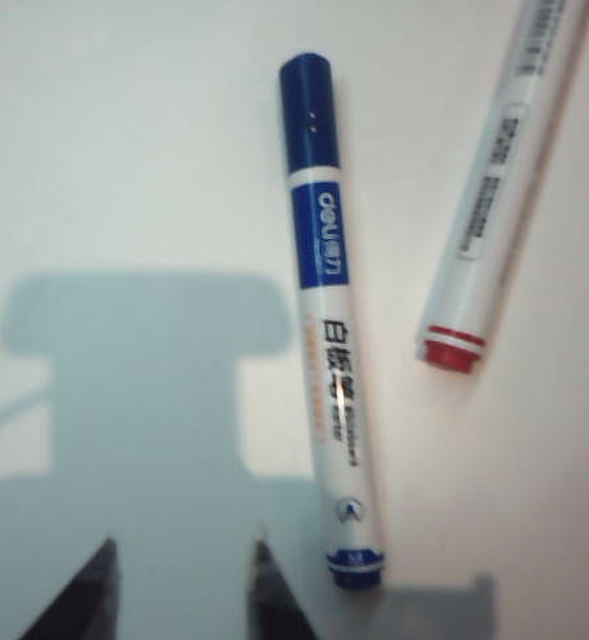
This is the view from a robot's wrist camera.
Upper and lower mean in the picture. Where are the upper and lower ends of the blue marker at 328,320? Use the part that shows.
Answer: 302,54 and 355,589
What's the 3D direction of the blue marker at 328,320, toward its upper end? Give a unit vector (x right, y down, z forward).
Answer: [-0.09, -0.99, 0.07]
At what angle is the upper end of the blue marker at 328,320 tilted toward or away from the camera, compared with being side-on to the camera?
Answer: Away by 5°
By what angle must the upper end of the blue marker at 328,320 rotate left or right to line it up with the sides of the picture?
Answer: Turn it right by 6°
